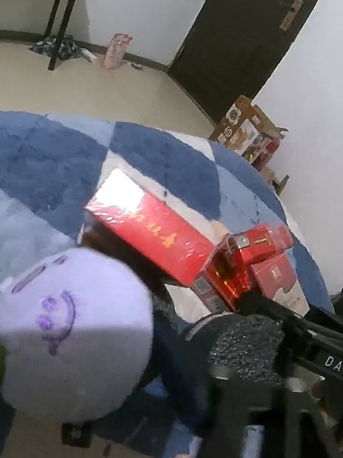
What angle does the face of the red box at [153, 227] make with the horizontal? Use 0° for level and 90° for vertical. 17°
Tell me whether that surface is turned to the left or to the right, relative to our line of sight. right
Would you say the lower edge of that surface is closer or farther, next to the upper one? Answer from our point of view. closer
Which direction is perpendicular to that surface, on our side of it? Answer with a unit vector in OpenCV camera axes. (0.35, -0.38, -0.86)
